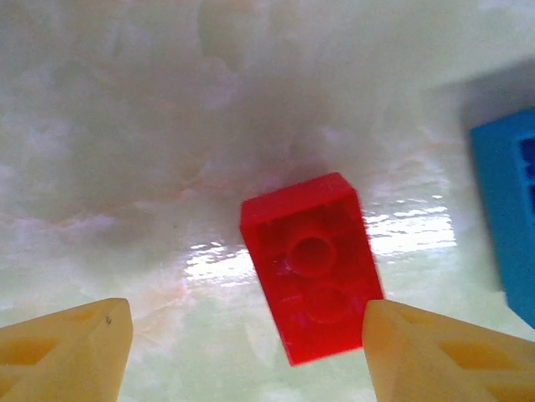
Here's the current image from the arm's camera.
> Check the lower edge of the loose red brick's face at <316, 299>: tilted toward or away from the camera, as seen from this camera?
Away.
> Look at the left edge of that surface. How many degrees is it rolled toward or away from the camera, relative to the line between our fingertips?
2 degrees away.
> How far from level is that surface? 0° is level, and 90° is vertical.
3 degrees.
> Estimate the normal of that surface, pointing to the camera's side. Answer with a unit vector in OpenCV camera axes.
[0.02, 0.28, -0.96]
